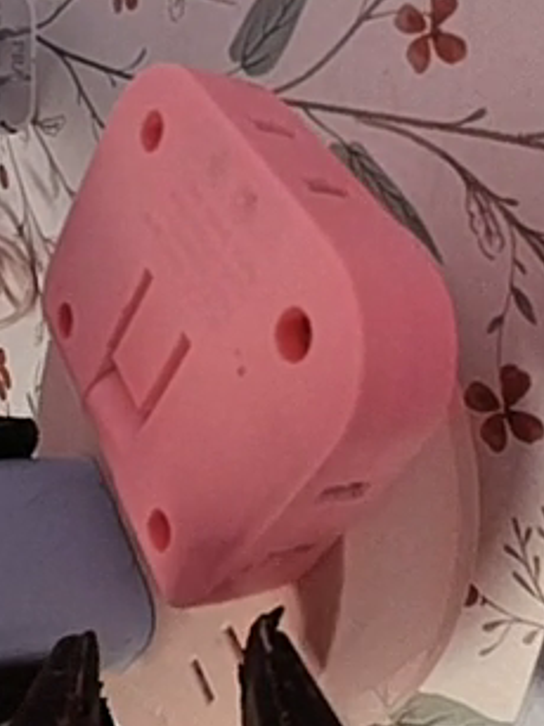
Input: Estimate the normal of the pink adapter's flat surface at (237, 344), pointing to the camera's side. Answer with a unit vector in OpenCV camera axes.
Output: (-0.75, 0.02, -0.66)
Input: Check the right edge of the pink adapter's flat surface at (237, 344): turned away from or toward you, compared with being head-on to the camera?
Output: Toward.
